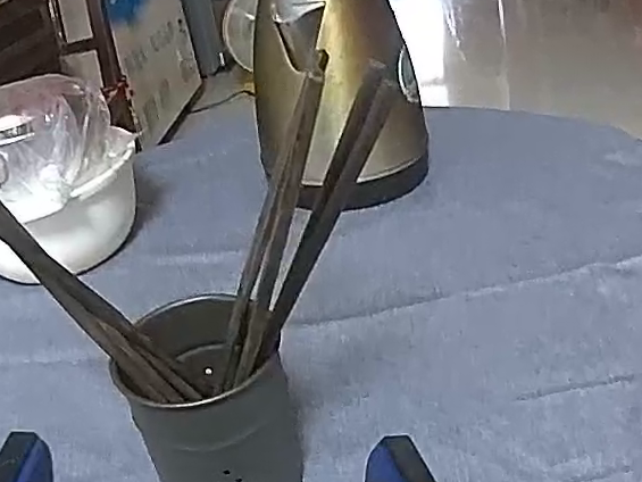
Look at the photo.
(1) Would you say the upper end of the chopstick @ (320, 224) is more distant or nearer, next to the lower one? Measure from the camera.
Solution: nearer
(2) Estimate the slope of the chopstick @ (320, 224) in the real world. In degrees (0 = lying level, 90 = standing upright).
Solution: 60 degrees
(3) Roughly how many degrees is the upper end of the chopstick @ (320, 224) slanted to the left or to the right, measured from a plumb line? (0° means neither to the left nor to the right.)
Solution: right by 30 degrees
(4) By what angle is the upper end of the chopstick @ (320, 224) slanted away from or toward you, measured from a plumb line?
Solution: toward by 1 degree
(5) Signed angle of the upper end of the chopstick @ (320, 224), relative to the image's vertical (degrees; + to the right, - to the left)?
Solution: 24
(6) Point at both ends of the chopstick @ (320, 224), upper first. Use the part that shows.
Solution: (389, 67) and (248, 380)
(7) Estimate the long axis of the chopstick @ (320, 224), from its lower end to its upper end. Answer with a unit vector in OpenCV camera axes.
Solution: [0.37, -0.80, -0.47]
